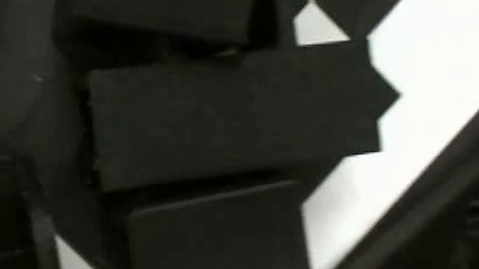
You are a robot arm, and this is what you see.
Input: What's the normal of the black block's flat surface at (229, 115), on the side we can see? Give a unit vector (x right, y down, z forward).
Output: [0.34, -0.01, -0.94]
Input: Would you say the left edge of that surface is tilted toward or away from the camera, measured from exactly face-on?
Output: Toward the camera
